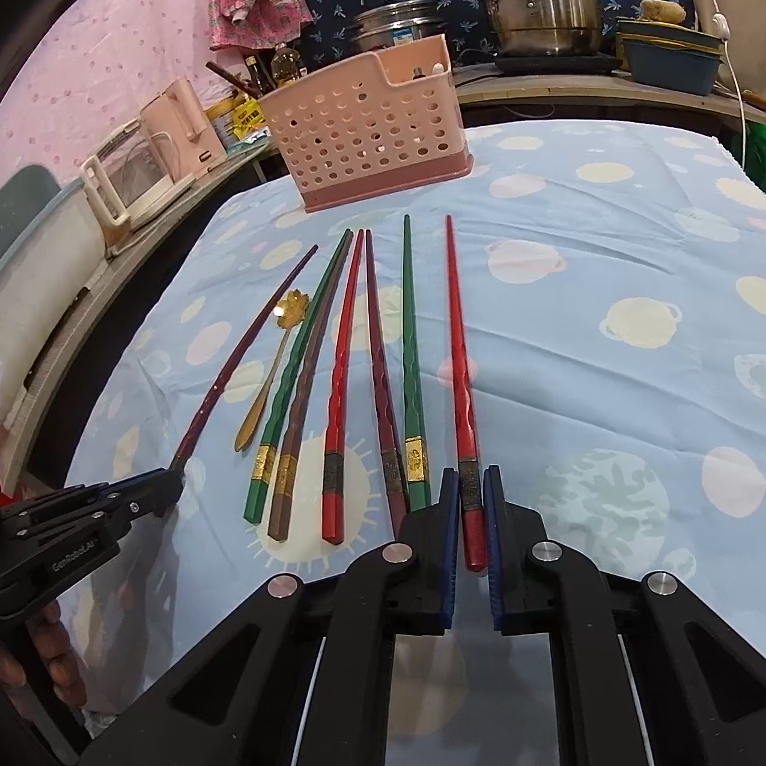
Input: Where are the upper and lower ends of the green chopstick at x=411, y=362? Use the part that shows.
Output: x=406, y=215 and x=422, y=510
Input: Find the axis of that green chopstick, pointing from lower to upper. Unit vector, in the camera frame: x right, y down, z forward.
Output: x=0.00, y=-0.77, z=0.64
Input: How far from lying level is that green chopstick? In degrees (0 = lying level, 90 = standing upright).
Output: 1°.
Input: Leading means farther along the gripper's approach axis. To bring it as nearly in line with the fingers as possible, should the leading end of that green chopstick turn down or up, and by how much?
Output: Turn it down by 37°.
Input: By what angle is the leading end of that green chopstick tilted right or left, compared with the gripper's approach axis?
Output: Left by 10°.
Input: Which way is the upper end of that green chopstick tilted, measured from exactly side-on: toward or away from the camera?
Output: Away.
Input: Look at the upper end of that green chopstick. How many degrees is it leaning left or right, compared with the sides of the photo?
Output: Left by 3°.
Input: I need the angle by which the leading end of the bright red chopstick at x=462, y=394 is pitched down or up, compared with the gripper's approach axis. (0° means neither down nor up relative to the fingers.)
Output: Up by 37°.
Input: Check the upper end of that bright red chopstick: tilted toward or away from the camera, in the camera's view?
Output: Away.
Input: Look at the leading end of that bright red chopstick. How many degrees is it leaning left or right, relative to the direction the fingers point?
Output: Left by 6°.
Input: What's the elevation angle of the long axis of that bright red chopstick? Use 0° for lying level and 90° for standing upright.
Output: 2°.
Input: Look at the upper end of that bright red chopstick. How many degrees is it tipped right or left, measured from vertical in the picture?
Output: Left by 5°.
